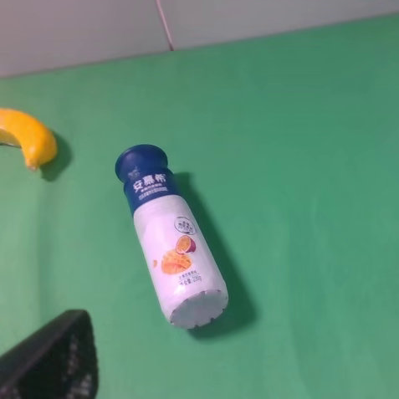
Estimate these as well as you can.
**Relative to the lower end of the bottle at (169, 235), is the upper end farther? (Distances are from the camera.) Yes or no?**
Yes

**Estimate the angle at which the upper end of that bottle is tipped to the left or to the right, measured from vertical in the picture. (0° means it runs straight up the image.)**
Left by 23°

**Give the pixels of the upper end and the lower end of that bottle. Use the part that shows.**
(131, 147) and (206, 323)

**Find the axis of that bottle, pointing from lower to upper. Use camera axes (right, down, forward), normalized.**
x=-0.34, y=-0.68, z=0.66

